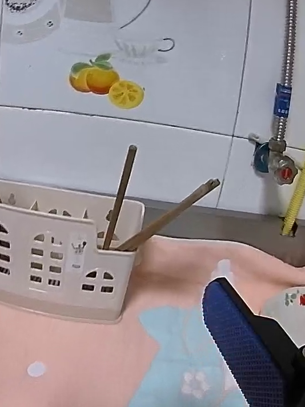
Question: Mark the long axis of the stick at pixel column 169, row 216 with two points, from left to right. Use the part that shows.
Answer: column 119, row 252 and column 217, row 178

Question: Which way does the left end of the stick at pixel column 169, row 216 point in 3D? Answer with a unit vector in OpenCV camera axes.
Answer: [-0.65, 0.52, 0.56]

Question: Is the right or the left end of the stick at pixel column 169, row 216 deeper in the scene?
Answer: left

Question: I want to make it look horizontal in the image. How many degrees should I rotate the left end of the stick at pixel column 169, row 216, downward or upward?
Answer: turn it up by 37°

